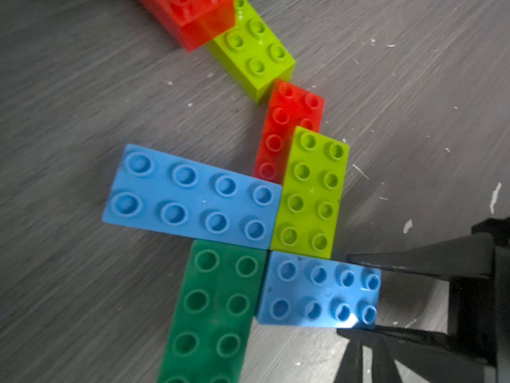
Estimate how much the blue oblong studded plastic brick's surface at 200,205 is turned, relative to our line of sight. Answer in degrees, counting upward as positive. 5
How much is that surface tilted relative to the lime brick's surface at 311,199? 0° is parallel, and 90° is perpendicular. 3°
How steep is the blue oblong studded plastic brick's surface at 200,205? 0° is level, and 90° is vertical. 3°
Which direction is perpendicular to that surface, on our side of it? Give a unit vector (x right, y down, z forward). (0.04, -0.13, -0.99)
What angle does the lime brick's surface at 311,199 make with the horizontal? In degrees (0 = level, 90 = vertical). 1°
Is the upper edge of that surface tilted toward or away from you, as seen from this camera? away
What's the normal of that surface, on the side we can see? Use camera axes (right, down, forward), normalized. (0.03, -0.18, -0.98)
